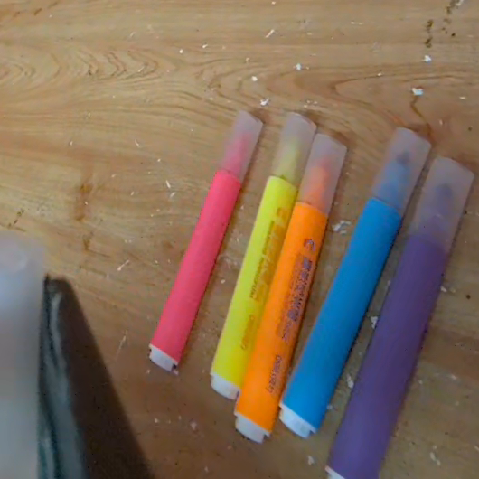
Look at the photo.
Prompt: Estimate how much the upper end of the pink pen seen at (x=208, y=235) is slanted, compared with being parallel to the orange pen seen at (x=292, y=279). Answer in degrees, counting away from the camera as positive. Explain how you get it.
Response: Ends: upper (x=252, y=114); lower (x=160, y=367)
Axis, lower to upper (right, down, forward): (0.39, -0.90, 0.18)
Other ends: upper (x=331, y=137); lower (x=249, y=438)
Other axis, lower to upper: (0.36, -0.91, 0.22)
Result: -2

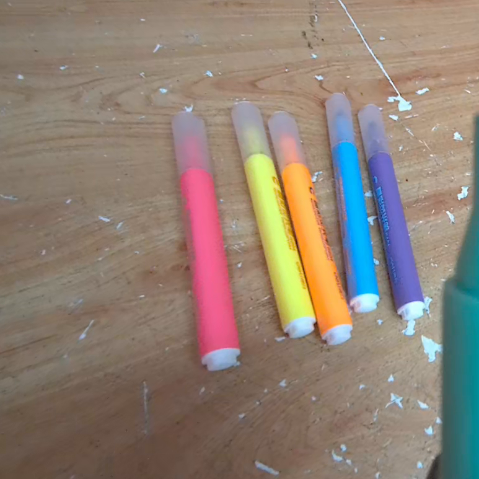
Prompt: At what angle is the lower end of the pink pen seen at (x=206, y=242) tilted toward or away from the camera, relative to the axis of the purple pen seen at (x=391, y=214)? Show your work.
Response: Ends: lower (x=224, y=368); upper (x=187, y=112)
Axis, upper to lower (right, down, forward): (0.14, 0.87, -0.46)
Other ends: lower (x=413, y=319); upper (x=367, y=104)
Other axis, upper to lower: (0.06, 0.89, -0.45)
Result: 1 degree toward

